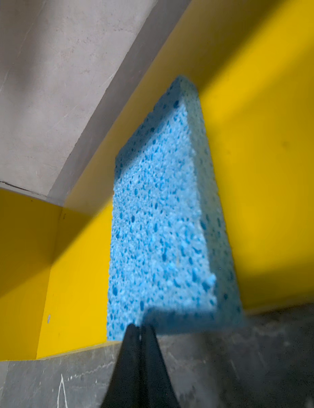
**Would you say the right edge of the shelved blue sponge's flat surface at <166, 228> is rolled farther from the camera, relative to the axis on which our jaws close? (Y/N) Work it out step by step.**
Normal (right, down, forward): (-0.78, -0.28, -0.56)
Line between the fingertips: (1.00, 0.00, 0.08)
Result: N

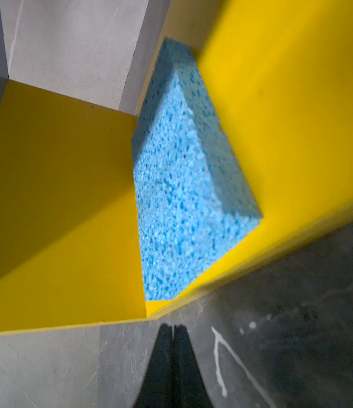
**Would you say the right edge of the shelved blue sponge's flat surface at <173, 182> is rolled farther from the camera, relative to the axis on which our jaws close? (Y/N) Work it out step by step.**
Normal (right, down, forward): (-0.89, -0.10, -0.45)
Line between the fingertips: (1.00, 0.00, 0.02)
Result: N

